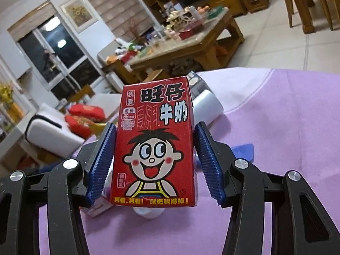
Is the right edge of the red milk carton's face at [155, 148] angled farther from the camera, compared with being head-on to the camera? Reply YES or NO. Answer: NO
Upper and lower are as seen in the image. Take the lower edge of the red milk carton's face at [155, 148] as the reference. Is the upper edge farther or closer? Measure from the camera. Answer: farther
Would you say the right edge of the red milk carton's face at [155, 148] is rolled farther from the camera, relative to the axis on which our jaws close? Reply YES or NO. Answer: NO
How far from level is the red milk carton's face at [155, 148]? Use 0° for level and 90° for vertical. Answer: 37°
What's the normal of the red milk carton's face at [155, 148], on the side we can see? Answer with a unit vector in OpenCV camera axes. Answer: [-0.14, -0.37, -0.92]
